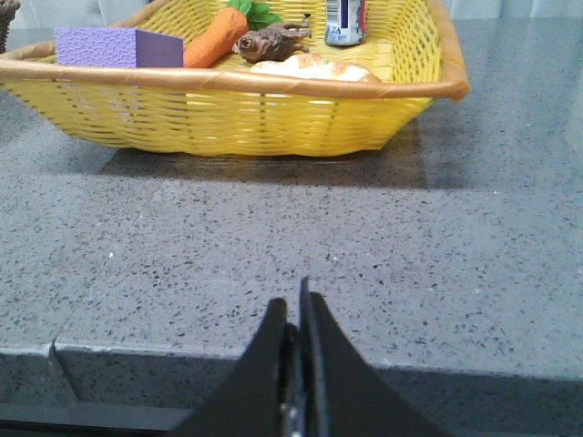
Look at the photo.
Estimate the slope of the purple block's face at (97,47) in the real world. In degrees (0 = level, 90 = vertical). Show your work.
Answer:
Normal (right, down, forward): (-0.29, 0.25, -0.92)
Up: (-0.05, -0.82, -0.57)
Result: 70°
